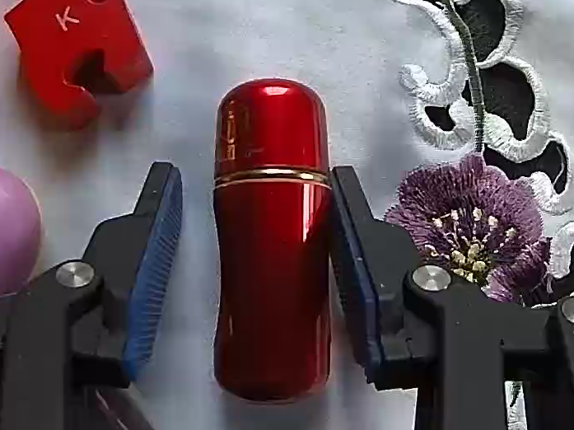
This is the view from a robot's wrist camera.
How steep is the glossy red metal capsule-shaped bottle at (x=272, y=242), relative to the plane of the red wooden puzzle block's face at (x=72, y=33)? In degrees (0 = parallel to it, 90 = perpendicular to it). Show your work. Ends: lower (x=272, y=402); upper (x=271, y=79)
Axis, upper to lower (right, down, forward): x=0.02, y=1.00, z=-0.08
Other normal: x=0.04, y=-0.09, z=-0.99
Result: 1 degree
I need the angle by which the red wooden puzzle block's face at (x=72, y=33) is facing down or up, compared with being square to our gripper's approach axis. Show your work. Normal (right, down, forward): x=0.04, y=-0.09, z=-0.99
Fingers: x=-0.07, y=-0.55, z=0.83
Result: 39 degrees up
